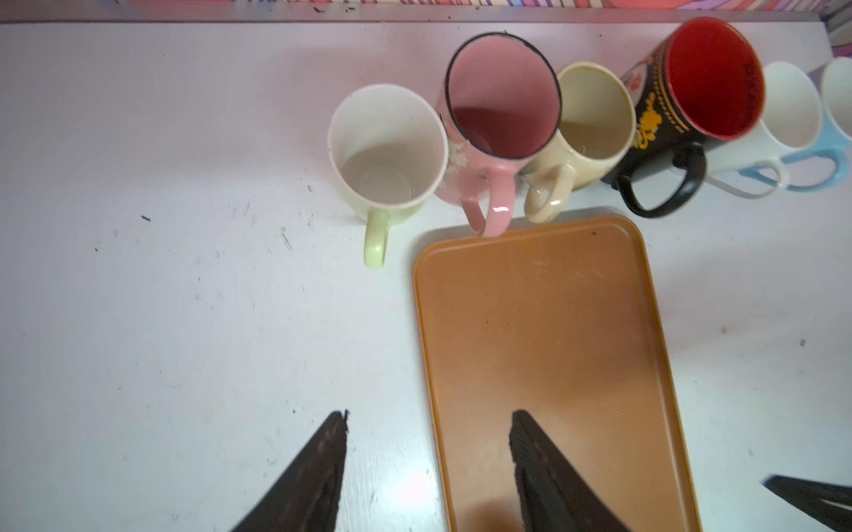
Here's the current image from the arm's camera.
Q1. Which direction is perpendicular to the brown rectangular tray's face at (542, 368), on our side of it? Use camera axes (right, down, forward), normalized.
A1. (0.17, -0.09, -0.98)

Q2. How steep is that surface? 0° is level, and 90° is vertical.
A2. 0 degrees.

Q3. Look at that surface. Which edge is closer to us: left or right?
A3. Left.

